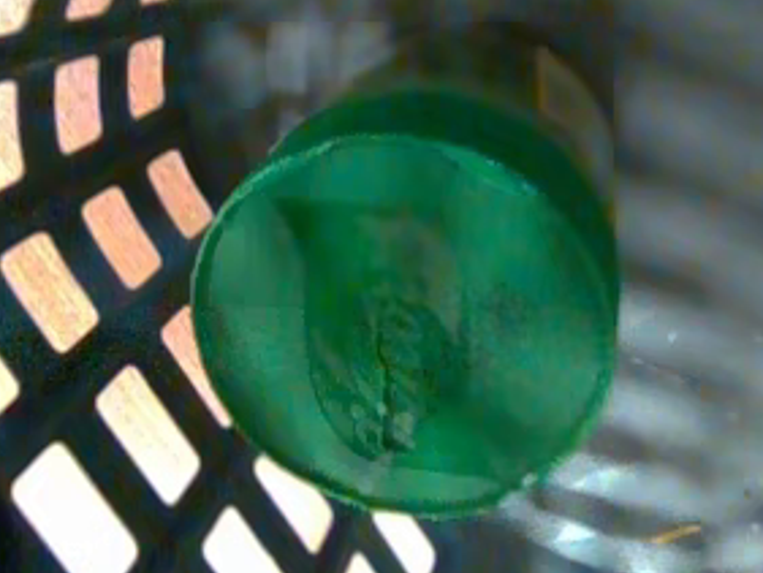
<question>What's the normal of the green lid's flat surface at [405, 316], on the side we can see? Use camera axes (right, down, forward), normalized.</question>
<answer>(-0.21, 0.40, -0.89)</answer>
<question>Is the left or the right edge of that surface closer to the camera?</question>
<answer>the right edge</answer>
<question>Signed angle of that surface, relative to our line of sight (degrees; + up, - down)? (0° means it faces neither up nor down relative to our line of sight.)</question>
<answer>-26</answer>
